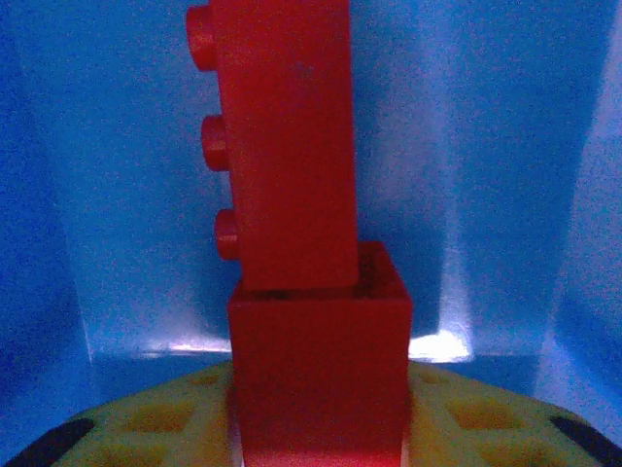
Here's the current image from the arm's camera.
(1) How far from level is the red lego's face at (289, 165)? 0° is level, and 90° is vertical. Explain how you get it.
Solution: Normal (right, down, forward): [-0.02, 0.25, -0.97]
Up: [-0.03, 0.29, -0.96]
Result: 2°.
